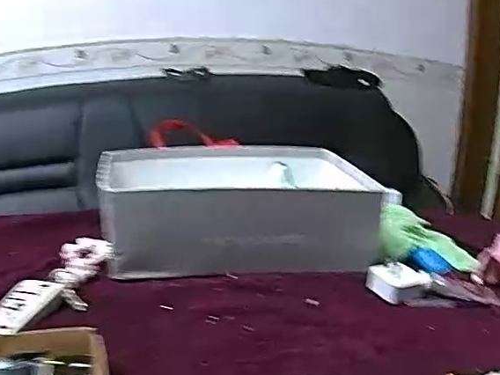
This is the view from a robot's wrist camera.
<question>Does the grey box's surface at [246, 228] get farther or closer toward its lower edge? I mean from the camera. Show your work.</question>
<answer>Normal (right, down, forward): [0.21, 0.33, -0.92]
Result: Farther</answer>
